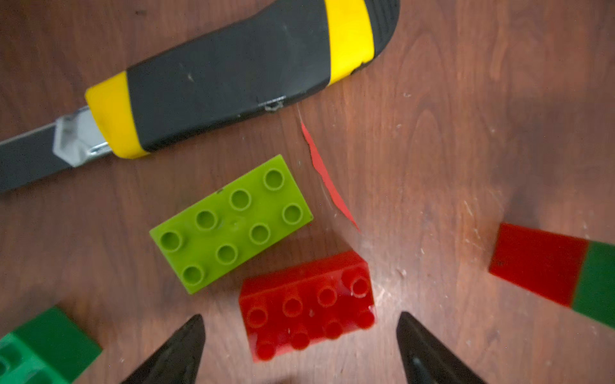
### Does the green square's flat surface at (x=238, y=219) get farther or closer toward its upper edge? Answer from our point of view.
closer

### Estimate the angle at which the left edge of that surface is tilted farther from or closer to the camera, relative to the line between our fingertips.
closer to the camera by 9 deg

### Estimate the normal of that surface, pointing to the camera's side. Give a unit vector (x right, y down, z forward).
x=0.17, y=0.07, z=-0.98

